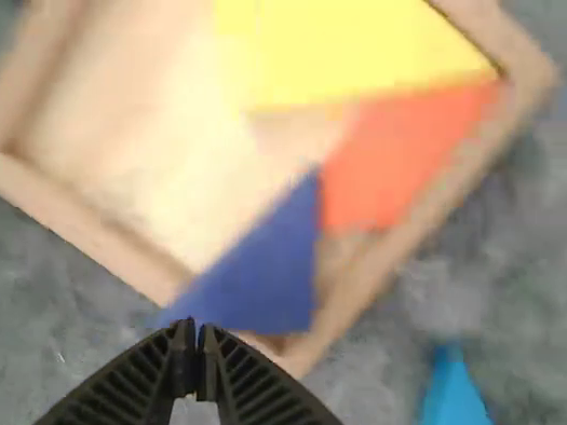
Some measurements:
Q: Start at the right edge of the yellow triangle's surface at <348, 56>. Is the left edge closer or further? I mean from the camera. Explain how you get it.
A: Normal (right, down, forward): x=0.11, y=0.18, z=-0.98
Result: closer
